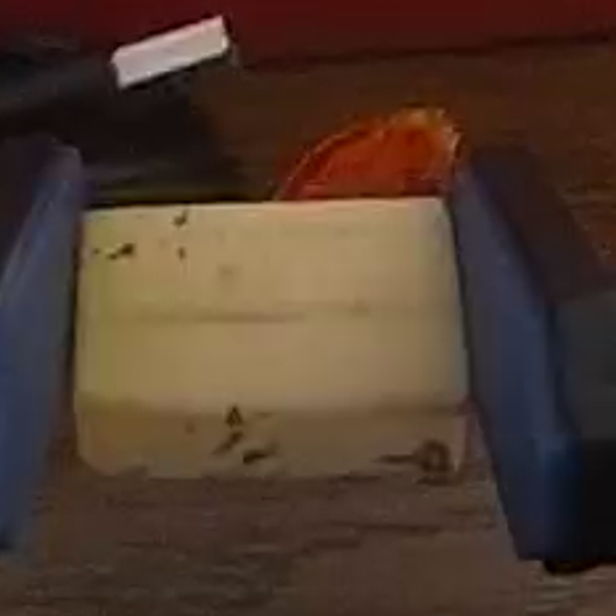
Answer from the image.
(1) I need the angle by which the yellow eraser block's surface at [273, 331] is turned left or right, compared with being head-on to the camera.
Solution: 5° left.
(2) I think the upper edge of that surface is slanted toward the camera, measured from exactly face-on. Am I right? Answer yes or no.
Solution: No.
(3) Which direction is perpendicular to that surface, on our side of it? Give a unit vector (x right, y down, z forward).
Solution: (-0.06, -0.44, -0.89)
